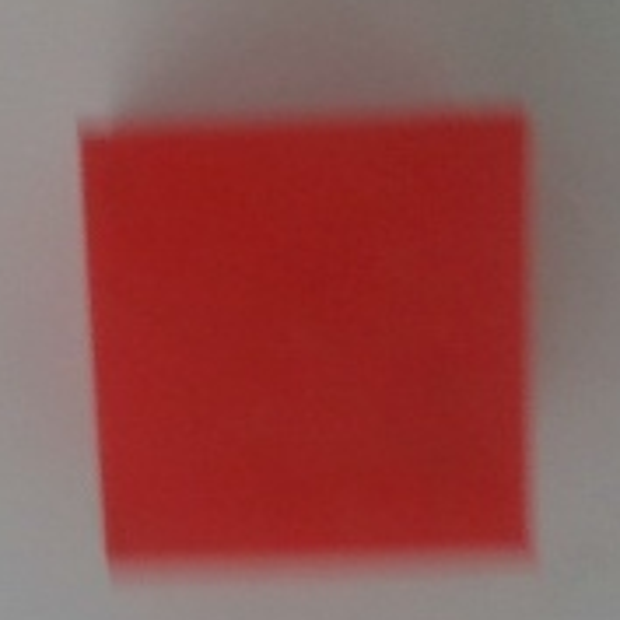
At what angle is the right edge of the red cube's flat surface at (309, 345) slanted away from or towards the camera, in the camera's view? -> 2° away from the camera
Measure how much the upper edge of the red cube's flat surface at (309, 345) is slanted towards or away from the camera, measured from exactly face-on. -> 4° towards the camera
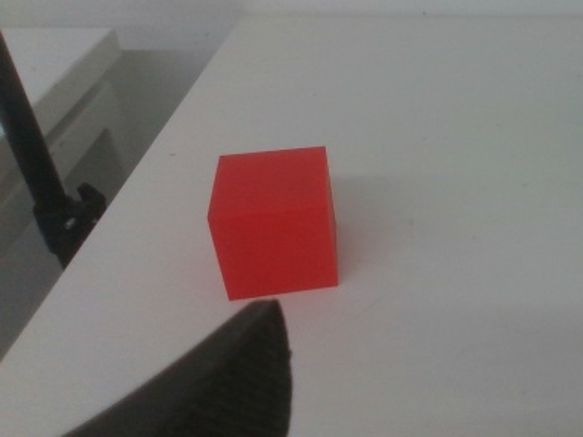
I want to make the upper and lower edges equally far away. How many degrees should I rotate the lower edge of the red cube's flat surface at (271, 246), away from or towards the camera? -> turn it 41° towards the camera
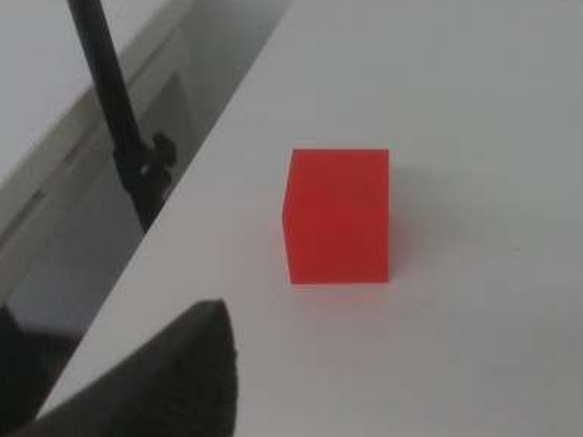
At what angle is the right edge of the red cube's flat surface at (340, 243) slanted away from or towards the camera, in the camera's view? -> 2° towards the camera
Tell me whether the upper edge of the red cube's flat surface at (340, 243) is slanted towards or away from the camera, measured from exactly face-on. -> towards the camera
